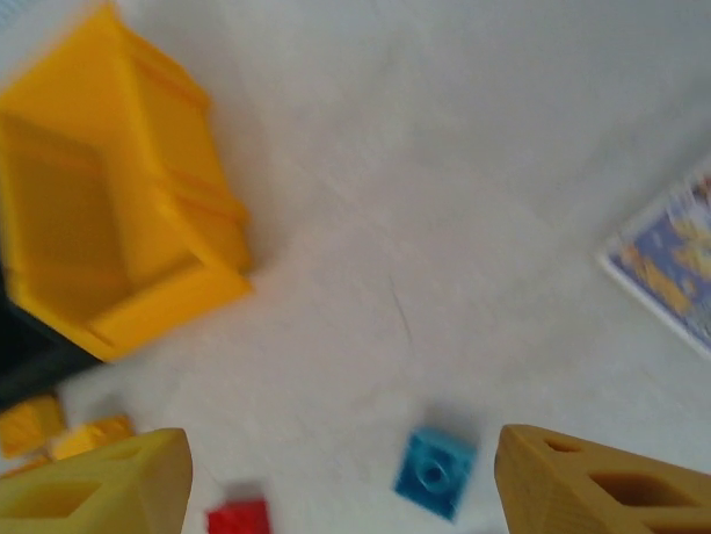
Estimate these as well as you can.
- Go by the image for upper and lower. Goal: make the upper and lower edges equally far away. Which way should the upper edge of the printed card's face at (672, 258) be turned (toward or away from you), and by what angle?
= Turn it 7 degrees toward me.
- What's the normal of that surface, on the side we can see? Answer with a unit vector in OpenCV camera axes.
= (-0.38, -0.11, -0.92)
